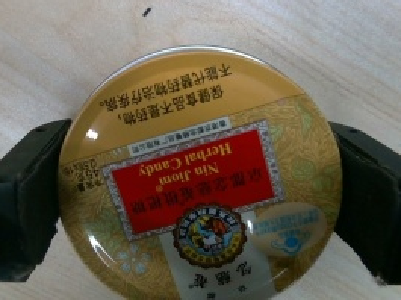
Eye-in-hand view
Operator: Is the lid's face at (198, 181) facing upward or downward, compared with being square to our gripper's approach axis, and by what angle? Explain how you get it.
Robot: Normal (right, down, forward): x=0.10, y=0.29, z=-0.95
Fingers: x=-0.11, y=-0.40, z=0.91
Result: 6° upward
